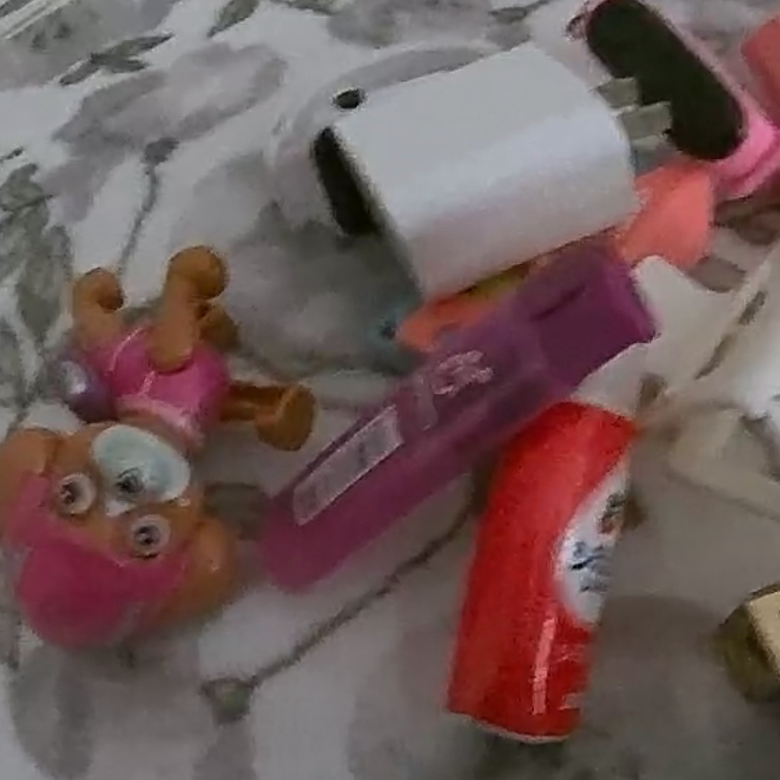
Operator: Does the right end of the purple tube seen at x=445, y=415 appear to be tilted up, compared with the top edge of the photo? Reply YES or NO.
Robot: YES
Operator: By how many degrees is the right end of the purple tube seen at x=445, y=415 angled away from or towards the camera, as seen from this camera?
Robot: Towards the camera by 29 degrees.
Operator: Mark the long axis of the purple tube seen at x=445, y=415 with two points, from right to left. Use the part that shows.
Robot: x=633, y=269 and x=263, y=572
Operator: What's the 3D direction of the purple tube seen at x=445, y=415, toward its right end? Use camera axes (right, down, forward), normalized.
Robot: x=0.65, y=-0.59, z=-0.48
